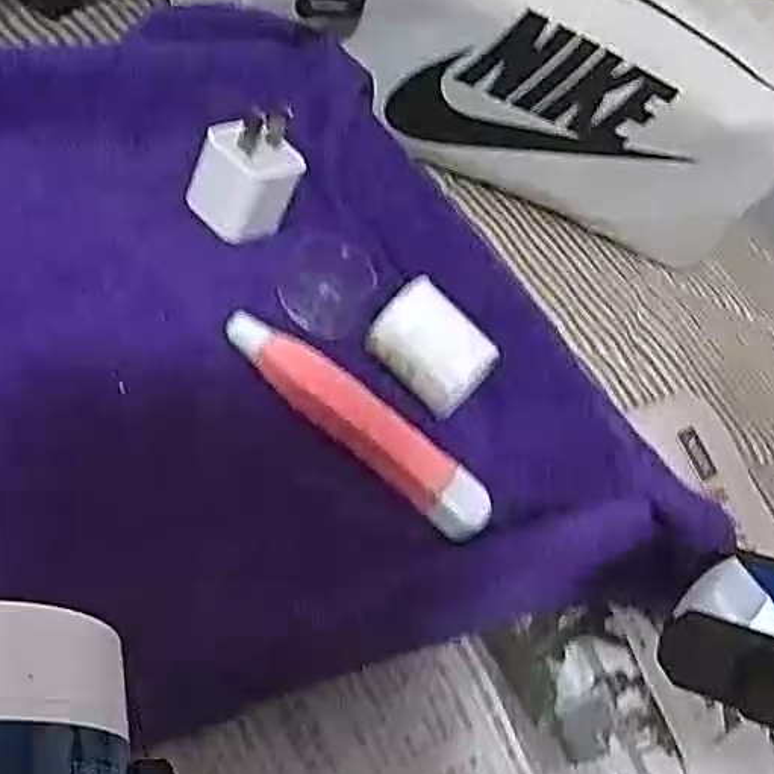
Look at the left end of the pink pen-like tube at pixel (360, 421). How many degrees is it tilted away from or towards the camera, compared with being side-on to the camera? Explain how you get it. Ends: left (231, 317); right (483, 530)
Axis, right to left (right, down, forward): x=-0.78, y=-0.63, z=0.05
Result: 3° away from the camera
